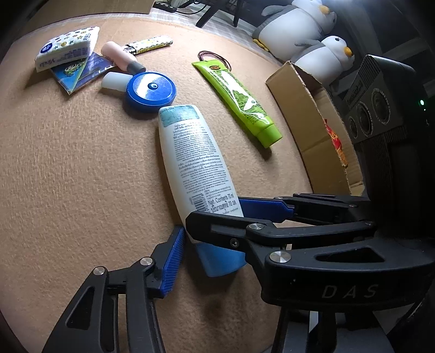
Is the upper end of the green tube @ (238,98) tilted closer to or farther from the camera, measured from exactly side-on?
Farther from the camera.
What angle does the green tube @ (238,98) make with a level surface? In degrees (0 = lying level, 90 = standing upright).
5 degrees.
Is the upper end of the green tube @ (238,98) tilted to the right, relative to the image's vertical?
No.
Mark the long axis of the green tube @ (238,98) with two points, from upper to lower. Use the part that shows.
(200,56) and (273,144)
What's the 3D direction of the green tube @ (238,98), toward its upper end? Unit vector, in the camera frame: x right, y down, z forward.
[-0.54, -0.84, 0.08]
